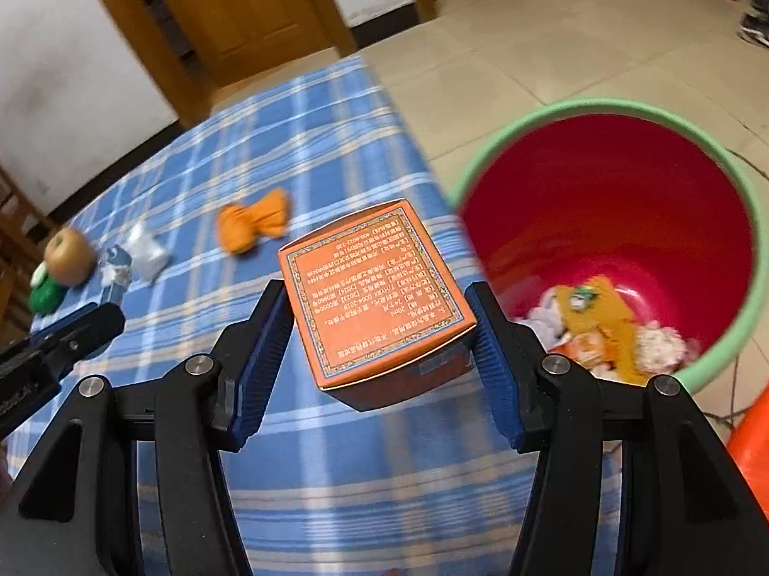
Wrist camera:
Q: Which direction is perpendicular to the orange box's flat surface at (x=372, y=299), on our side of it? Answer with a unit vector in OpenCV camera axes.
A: [-0.18, -0.38, -0.91]
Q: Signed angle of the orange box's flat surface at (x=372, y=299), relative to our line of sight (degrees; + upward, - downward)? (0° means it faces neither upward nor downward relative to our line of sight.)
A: 21
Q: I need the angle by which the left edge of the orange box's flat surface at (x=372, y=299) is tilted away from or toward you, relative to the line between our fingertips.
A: Away from me by 11°
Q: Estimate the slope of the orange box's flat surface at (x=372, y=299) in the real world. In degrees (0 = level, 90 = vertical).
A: 11°
